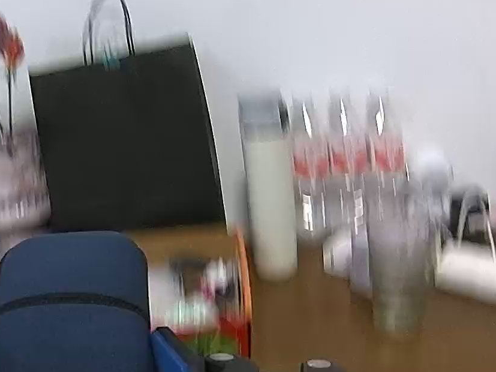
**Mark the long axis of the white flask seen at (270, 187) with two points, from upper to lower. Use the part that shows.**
(259, 94) and (274, 280)

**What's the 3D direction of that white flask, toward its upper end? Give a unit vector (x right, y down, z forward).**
(-0.09, -0.96, -0.26)

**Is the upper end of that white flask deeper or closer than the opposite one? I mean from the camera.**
Closer

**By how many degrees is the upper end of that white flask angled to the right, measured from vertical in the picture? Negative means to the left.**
-5

